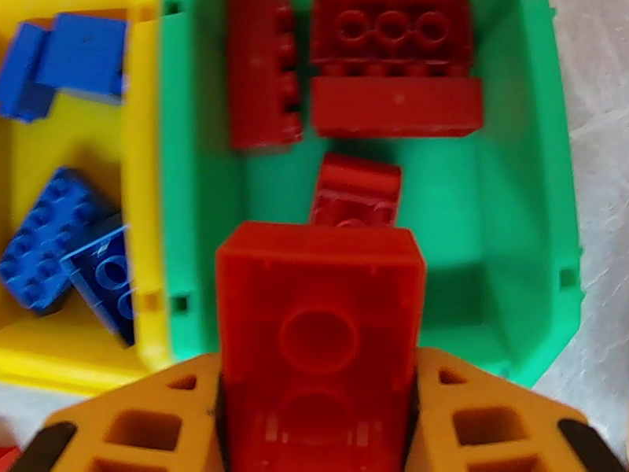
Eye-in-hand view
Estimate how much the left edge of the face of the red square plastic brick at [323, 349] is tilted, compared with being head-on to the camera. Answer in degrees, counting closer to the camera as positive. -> -2
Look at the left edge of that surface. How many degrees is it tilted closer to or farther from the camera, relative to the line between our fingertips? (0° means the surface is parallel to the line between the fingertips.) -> 4° farther from the camera
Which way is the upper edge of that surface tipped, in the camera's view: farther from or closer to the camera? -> closer to the camera
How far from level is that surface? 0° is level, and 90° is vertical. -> 5°
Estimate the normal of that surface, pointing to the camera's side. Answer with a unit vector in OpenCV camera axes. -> (-0.06, 0.15, -0.99)
